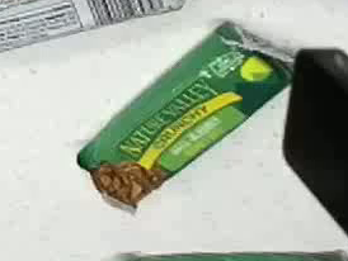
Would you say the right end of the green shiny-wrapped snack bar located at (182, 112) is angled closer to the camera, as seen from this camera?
Yep
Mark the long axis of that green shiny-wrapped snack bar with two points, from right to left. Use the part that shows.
(273, 34) and (95, 187)
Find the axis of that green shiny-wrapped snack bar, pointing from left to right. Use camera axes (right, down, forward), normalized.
[0.66, -0.60, -0.46]
